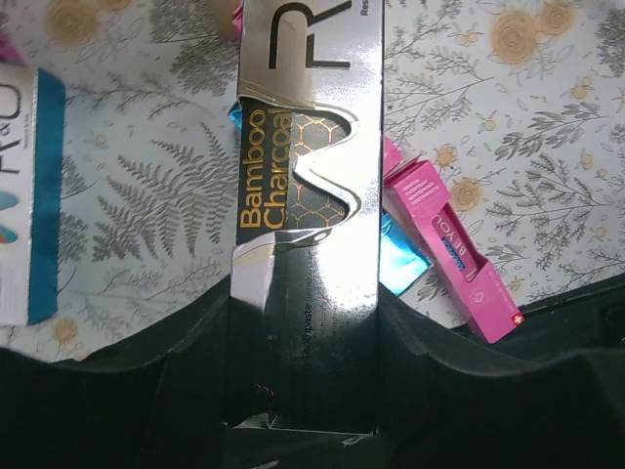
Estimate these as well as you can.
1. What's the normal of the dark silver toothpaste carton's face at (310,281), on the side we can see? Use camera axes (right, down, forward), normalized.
[-0.04, -0.14, -0.99]
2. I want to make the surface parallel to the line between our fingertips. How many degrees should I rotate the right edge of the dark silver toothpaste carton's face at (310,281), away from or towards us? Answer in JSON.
{"turn": "away", "degrees": 3}
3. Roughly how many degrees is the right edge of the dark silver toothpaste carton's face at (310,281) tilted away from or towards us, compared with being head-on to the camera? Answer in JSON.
{"direction": "towards", "degrees": 3}
